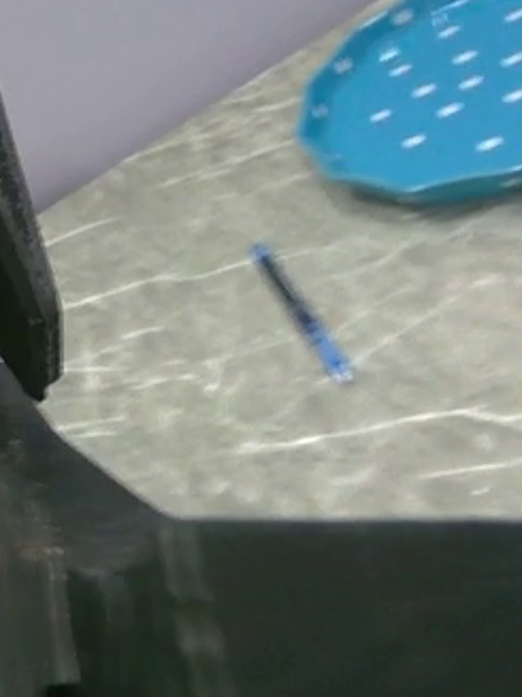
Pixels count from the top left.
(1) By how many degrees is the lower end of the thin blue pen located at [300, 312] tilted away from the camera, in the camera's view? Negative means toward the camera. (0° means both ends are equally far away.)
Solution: -46
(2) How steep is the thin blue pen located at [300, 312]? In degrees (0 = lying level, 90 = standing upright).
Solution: 1 degree.
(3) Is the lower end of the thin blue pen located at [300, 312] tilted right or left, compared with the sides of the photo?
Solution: Right.
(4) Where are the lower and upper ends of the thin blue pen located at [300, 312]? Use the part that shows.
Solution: [347, 382] and [255, 245]
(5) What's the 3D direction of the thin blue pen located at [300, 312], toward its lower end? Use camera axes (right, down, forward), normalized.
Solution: x=0.34, y=0.63, z=-0.70
